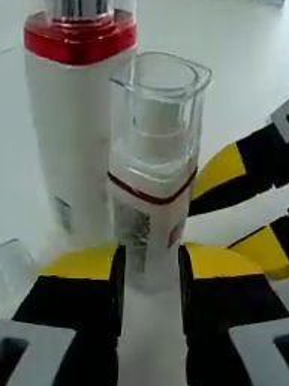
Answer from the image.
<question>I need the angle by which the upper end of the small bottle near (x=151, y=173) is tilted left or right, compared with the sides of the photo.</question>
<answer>right by 1°</answer>
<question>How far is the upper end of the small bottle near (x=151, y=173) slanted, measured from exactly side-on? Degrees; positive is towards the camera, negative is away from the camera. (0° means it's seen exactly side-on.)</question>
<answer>43</answer>
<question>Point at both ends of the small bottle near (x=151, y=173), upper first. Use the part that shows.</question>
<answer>(x=153, y=52) and (x=148, y=292)</answer>
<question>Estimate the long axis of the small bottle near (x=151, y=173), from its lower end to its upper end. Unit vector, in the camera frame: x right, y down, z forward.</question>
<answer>(0.00, -0.77, -0.64)</answer>
